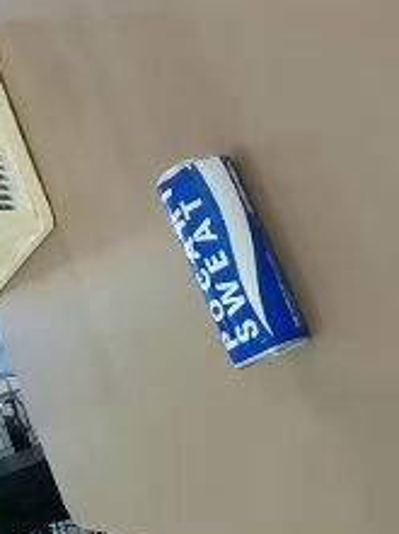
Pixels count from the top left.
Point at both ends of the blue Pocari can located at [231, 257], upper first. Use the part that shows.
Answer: [186, 161] and [274, 353]
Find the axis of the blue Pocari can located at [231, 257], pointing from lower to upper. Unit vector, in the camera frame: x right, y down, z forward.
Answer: [-0.40, -0.90, 0.19]
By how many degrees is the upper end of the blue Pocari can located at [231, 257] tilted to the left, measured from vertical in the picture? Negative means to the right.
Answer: 25
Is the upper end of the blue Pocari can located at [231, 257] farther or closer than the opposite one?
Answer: farther
